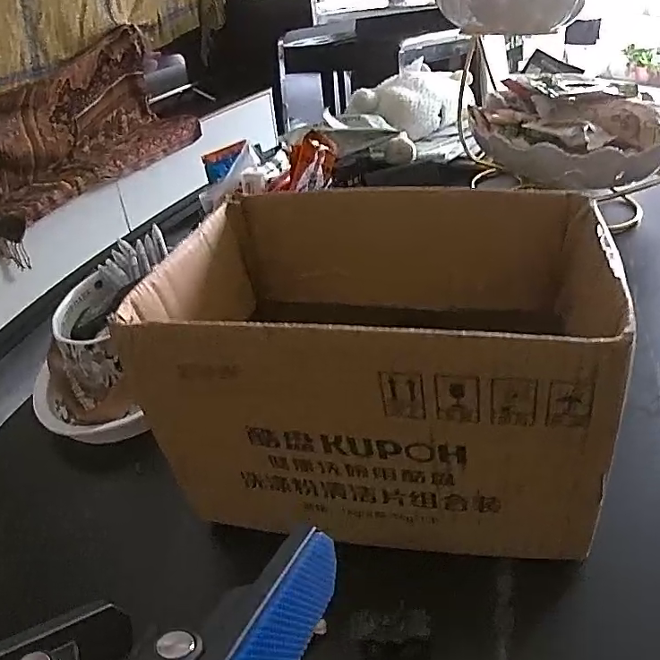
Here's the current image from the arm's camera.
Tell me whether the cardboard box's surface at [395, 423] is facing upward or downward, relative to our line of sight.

down

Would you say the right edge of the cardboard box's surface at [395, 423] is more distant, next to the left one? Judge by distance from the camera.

no

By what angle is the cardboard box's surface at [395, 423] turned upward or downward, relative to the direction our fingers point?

down by 26 degrees

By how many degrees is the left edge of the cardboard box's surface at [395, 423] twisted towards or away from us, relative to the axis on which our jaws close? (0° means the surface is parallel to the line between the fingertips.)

away by 2 degrees

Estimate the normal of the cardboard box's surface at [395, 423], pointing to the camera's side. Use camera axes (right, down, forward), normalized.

(-0.31, 0.58, -0.75)

